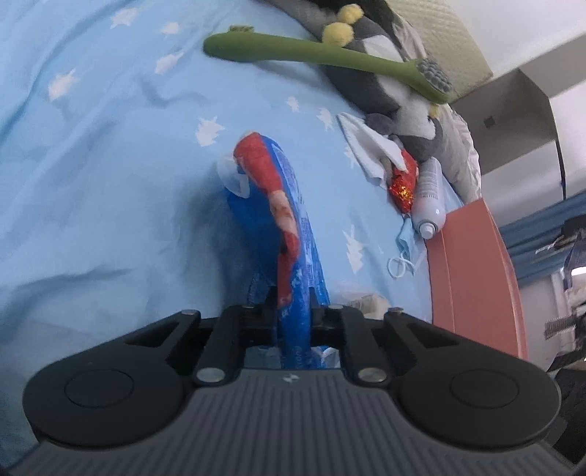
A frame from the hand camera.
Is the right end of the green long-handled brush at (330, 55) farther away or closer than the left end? Farther away.
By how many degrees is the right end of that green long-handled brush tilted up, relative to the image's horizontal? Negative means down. -9
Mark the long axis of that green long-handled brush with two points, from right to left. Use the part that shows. (452, 87) and (203, 47)
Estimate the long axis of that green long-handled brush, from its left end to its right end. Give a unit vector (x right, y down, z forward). [0.86, -0.24, 0.45]
